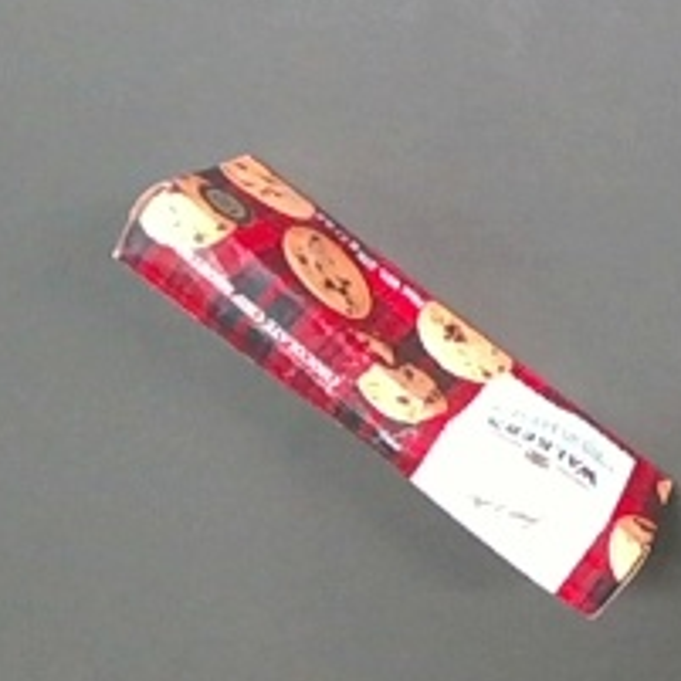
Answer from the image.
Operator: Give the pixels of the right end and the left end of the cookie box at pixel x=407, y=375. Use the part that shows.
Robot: x=642, y=563 and x=159, y=176
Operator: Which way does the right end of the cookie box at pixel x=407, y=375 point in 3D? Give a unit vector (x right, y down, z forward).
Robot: x=0.77, y=0.63, z=-0.10
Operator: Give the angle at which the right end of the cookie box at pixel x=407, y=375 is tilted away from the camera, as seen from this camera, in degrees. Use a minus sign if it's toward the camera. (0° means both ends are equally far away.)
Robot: -3
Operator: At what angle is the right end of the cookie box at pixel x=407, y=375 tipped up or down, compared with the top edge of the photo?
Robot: down by 39°
